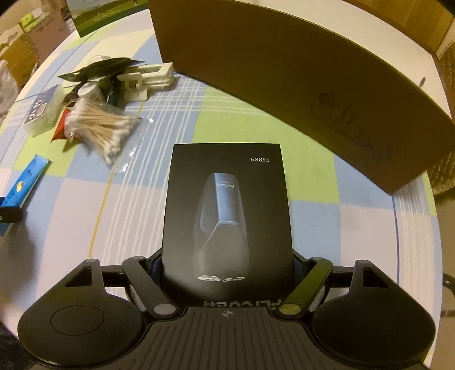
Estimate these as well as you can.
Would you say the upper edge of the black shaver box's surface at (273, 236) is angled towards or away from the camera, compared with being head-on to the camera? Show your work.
Normal (right, down, forward): [0.02, -0.42, -0.91]
Result: Away.

